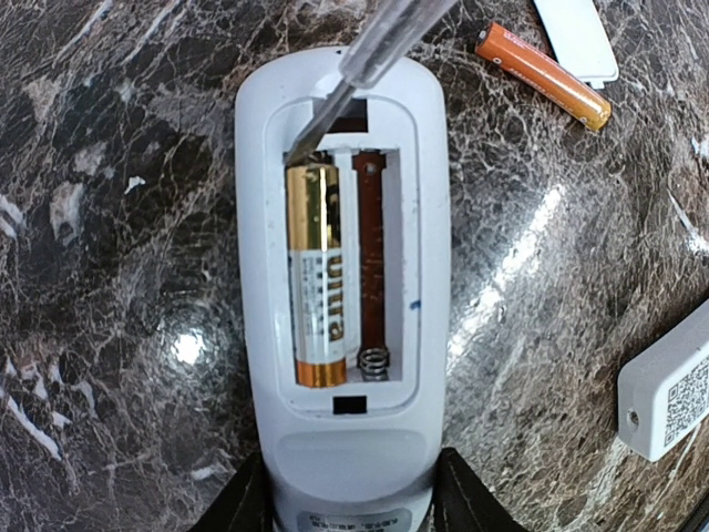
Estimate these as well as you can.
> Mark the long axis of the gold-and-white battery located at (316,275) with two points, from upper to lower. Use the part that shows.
(312,163) and (322,387)
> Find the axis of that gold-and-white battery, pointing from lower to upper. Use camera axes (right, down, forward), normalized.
[-0.03, -0.99, -0.14]
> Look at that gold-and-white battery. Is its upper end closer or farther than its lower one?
closer
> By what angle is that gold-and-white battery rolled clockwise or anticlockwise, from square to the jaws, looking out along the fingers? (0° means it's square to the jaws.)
anticlockwise by 1°
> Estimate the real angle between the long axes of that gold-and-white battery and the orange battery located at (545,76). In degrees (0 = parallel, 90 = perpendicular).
66°
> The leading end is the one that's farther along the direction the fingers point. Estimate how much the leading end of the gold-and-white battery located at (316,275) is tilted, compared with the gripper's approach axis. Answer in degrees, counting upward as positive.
74
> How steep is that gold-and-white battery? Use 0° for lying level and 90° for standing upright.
2°
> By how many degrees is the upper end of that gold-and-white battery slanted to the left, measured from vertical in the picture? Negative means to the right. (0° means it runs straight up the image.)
3
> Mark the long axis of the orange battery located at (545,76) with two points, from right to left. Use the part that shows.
(607,121) and (479,36)
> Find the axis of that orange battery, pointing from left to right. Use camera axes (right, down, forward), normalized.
[0.92, 0.36, 0.15]
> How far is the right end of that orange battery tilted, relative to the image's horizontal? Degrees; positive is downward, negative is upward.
34
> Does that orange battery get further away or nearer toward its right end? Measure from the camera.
further away
